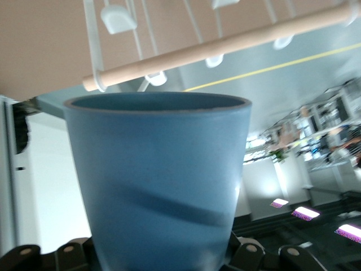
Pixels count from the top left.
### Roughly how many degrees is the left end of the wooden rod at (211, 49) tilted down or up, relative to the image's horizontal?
16 degrees down.

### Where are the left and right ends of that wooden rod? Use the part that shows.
(101, 80) and (351, 9)

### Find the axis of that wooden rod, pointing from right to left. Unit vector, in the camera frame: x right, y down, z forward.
x=-0.97, y=0.24, z=0.10

